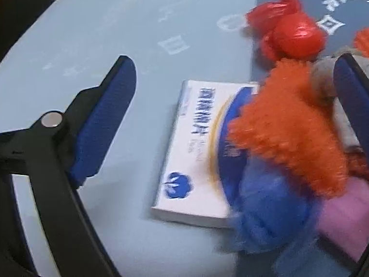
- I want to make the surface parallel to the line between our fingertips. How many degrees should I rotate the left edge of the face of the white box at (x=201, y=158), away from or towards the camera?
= turn it 2 deg towards the camera
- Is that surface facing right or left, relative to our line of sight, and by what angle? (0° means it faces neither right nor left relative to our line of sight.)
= 7 deg left
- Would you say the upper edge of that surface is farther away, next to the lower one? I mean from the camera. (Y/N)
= Y
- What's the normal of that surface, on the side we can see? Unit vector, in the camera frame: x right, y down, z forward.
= [-0.15, -0.48, -0.87]
